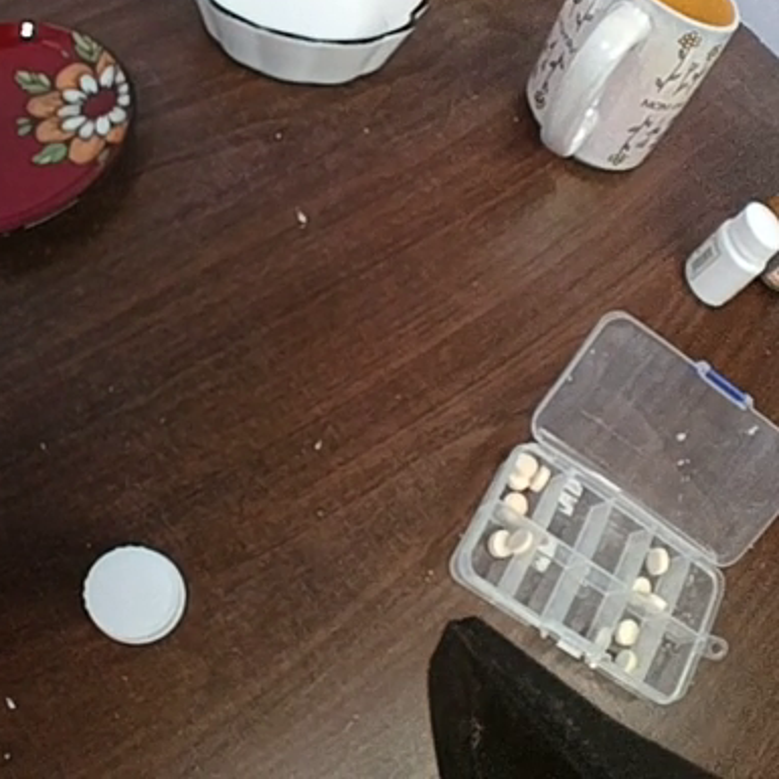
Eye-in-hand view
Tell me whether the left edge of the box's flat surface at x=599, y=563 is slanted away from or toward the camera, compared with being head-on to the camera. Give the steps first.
Normal (right, down, forward): [0.25, -0.31, -0.92]
Result: toward
